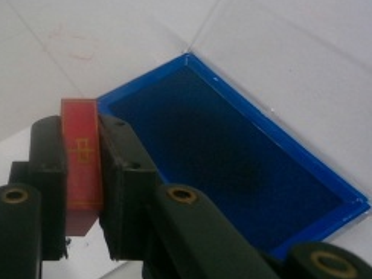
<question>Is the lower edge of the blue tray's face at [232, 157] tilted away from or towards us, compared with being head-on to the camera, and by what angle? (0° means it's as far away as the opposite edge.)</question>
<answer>30° towards us</answer>
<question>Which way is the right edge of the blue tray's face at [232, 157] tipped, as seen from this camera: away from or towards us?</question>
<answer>Away from us</answer>
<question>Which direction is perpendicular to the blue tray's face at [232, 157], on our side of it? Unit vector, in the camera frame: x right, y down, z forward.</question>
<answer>x=0.20, y=-0.51, z=-0.84</answer>
